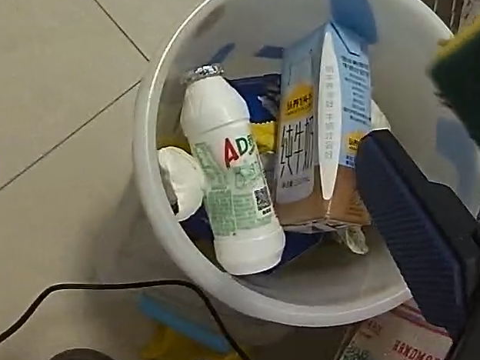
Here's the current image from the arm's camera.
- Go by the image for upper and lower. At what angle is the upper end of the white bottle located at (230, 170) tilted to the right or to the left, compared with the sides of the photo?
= Left by 16°
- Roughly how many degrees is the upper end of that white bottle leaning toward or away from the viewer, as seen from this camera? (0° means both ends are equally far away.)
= Toward by 4°
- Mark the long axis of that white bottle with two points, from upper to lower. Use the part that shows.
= (201, 67) and (259, 272)
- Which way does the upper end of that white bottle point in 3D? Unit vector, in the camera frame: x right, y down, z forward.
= x=-0.27, y=-0.96, z=-0.09
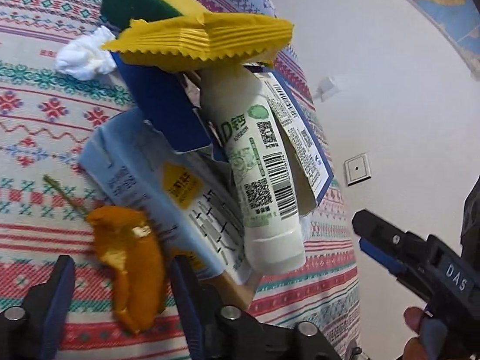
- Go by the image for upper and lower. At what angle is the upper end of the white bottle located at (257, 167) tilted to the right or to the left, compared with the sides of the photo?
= Left by 15°
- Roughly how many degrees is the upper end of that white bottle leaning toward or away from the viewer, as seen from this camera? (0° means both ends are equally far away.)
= Toward by 5°
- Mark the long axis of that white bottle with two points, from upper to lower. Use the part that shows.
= (221, 63) and (279, 274)
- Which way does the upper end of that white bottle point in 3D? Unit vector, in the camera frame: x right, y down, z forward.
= x=-0.26, y=-0.96, z=-0.10
